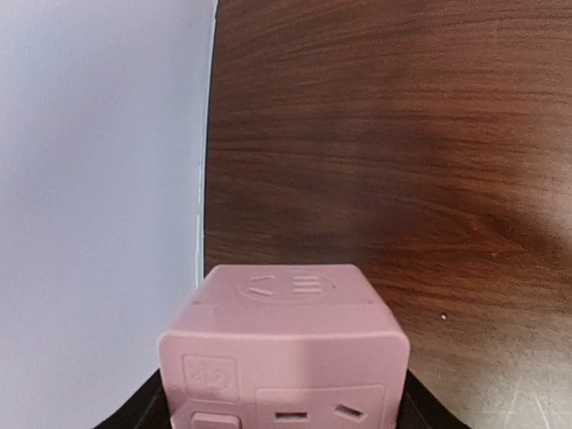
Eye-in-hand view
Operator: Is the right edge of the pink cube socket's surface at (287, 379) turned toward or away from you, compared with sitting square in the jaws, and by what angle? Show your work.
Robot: Normal (right, down, forward): [-0.03, 0.06, -1.00]
Line between the fingertips: [1.00, 0.00, 0.01]
Result: 2° toward me.
